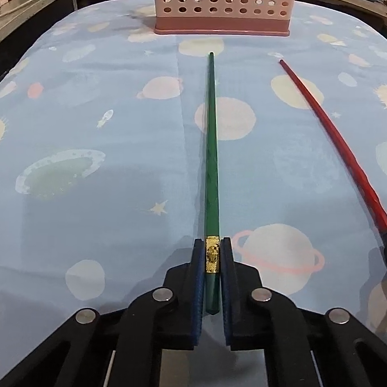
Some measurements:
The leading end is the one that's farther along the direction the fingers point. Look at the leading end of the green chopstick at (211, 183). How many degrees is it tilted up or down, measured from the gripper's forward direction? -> 39 degrees up
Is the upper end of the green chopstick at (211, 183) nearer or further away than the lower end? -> further away
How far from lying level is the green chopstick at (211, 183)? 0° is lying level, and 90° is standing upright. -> 2 degrees
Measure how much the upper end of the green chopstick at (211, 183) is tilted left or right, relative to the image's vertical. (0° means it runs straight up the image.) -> 1 degree left
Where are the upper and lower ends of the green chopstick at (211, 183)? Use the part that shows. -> (210, 52) and (212, 314)
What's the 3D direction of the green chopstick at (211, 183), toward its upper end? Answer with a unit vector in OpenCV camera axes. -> (0.03, -0.85, 0.53)
